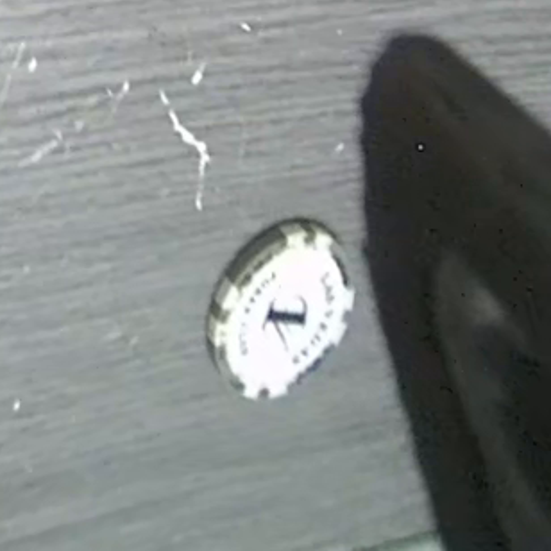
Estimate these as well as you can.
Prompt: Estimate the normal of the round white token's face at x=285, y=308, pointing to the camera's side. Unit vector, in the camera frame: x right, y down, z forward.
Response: x=0.59, y=0.58, z=-0.57

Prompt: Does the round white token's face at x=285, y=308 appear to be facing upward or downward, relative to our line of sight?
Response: Downward.

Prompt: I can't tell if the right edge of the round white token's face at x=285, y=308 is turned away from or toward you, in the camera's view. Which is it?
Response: Away from me.

